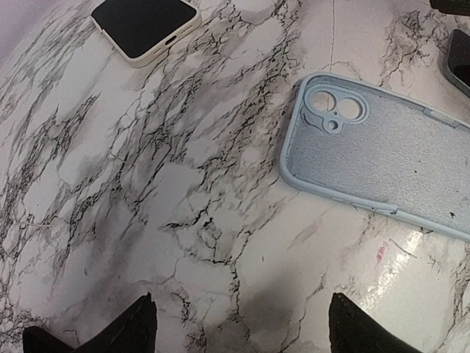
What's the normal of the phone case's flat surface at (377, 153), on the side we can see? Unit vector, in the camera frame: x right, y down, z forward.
(-0.15, -0.26, -0.95)

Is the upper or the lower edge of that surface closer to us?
The lower edge

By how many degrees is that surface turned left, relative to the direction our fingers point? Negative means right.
9

